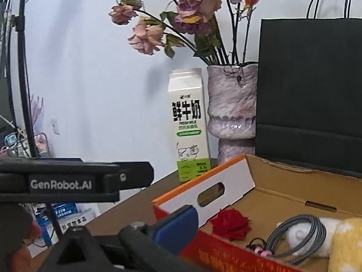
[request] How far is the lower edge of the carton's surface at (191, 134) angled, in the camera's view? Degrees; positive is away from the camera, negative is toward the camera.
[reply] 16
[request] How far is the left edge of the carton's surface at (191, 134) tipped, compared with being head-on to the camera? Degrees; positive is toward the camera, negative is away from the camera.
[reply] -5
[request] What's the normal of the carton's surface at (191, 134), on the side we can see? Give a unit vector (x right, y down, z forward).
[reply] (-0.12, 0.27, -0.95)
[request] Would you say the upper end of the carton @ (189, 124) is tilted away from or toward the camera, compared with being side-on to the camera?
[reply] Toward the camera
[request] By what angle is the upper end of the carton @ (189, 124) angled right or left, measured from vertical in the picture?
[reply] 6° left
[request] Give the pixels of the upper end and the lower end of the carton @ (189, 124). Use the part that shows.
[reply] (185, 68) and (196, 179)
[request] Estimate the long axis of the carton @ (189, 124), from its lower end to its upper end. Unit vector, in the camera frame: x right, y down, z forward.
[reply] (-0.12, -0.96, -0.23)
